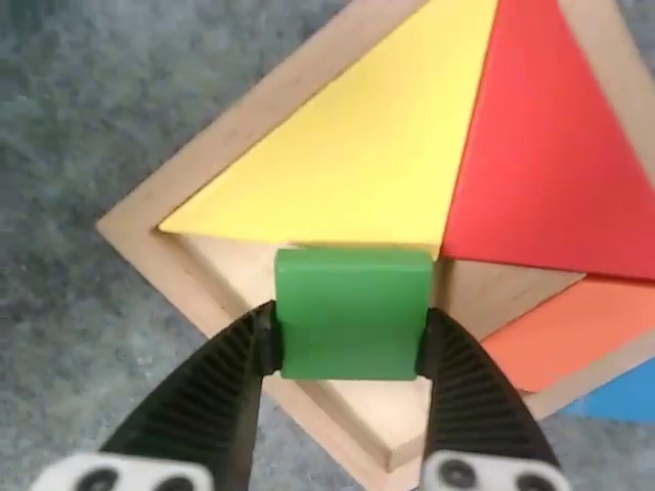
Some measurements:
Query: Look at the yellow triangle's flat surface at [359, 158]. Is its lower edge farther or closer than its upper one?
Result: Farther.
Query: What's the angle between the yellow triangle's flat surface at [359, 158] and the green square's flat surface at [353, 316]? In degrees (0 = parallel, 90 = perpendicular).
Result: 6°.
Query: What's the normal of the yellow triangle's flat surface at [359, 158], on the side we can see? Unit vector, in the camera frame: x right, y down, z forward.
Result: x=-0.04, y=0.35, z=-0.94
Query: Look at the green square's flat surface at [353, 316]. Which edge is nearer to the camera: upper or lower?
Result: Upper.
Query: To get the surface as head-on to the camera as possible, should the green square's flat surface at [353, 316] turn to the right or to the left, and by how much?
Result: Turn it 3° left.
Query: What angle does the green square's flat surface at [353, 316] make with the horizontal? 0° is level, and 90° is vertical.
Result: 4°.
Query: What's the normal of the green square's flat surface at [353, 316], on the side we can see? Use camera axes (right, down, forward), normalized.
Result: x=-0.01, y=0.44, z=-0.90
